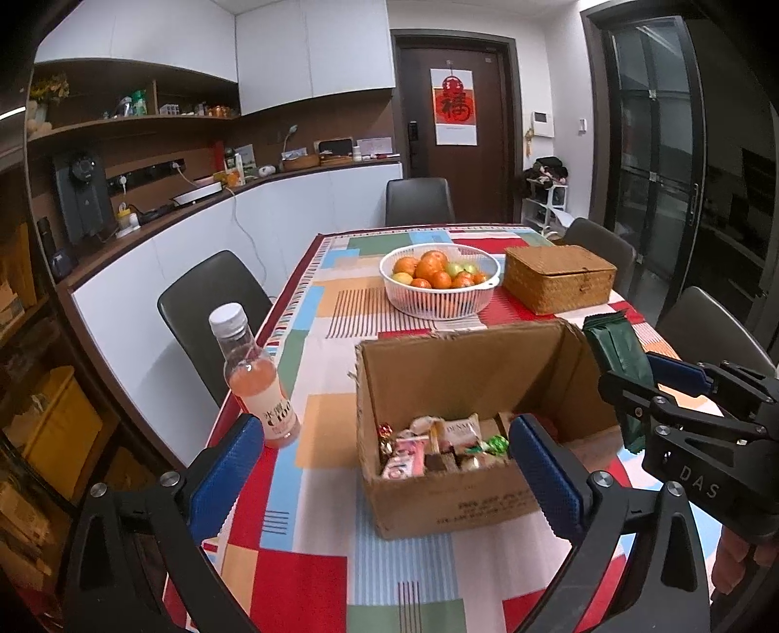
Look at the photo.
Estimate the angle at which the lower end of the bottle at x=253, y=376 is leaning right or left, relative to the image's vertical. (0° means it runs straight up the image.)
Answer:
27 degrees right
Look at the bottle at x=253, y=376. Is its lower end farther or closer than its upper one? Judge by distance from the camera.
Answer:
farther
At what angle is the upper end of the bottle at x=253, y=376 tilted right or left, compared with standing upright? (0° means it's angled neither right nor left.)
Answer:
2 degrees left
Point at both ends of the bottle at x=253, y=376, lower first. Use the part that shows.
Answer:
x=291, y=443 and x=220, y=306
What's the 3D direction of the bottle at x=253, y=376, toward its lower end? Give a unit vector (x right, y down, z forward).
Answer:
(0.18, 0.87, 0.45)
